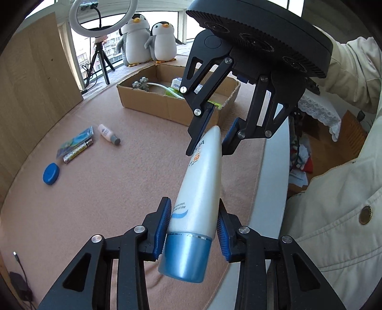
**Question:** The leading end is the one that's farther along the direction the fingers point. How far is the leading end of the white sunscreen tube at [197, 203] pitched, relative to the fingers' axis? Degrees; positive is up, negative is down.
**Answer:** 35

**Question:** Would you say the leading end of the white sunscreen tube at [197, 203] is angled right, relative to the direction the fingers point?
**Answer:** yes

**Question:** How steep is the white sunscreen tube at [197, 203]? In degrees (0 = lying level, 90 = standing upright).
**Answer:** 6 degrees

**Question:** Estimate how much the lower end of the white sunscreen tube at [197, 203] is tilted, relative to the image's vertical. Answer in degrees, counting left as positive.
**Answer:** 12

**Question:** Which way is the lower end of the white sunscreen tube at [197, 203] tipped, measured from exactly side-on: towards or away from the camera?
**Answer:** towards the camera

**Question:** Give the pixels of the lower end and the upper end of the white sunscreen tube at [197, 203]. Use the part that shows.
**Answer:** [179, 280] and [212, 124]

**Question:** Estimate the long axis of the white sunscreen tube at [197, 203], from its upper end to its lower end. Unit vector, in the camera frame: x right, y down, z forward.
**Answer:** x=-0.21, y=0.71, z=-0.67

